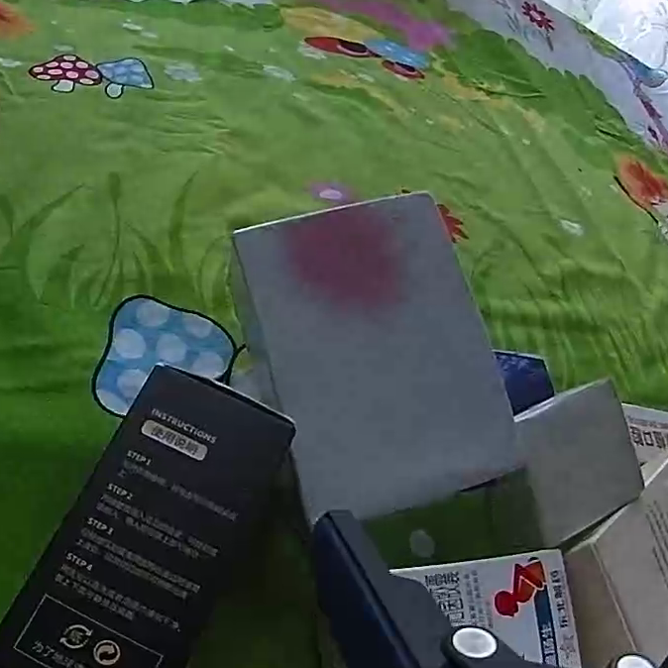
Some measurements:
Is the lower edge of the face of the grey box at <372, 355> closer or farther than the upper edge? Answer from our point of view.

Closer.

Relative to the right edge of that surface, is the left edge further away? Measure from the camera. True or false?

False.

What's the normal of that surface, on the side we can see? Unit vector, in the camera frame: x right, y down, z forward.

[0.16, -0.32, -0.93]

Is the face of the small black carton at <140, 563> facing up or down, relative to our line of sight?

Up.

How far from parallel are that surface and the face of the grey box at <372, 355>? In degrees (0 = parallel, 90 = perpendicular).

19 degrees.

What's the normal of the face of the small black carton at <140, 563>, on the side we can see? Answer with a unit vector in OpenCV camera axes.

[0.33, -0.54, -0.77]

